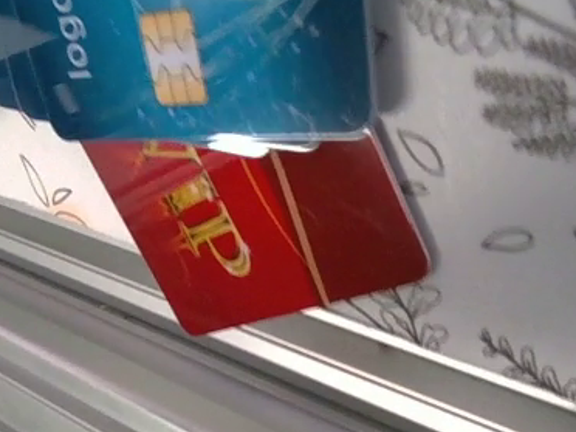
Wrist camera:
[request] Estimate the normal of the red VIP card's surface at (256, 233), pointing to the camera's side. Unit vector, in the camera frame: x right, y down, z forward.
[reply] (-0.58, 0.35, -0.74)
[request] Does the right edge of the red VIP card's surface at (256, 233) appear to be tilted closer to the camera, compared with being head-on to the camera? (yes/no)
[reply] Yes.
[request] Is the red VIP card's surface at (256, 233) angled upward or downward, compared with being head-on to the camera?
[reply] Downward.
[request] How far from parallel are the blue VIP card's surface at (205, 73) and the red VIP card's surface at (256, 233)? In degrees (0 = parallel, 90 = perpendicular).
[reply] 5°.
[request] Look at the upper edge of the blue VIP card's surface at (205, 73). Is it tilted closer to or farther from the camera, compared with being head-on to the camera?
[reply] Closer to the camera.
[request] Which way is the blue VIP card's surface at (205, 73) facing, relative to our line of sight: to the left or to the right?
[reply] To the left.
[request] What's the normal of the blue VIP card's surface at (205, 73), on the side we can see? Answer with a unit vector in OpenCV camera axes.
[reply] (-0.51, 0.33, -0.80)
